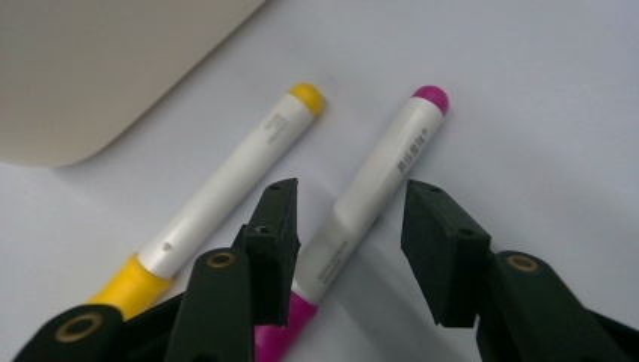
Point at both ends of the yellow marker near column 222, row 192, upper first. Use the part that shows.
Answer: column 315, row 87 and column 111, row 319
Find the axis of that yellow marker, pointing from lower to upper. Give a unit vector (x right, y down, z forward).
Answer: (0.63, -0.76, 0.17)
